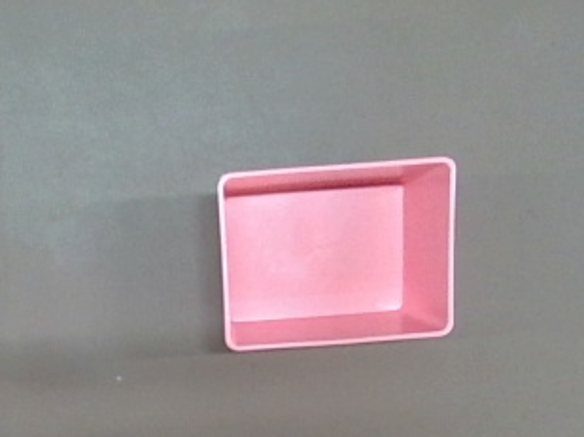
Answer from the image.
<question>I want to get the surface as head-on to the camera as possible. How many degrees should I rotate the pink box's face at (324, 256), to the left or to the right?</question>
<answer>turn it 13 deg to the left</answer>
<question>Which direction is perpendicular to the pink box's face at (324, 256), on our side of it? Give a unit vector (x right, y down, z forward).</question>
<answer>x=0.19, y=-0.01, z=-0.98</answer>
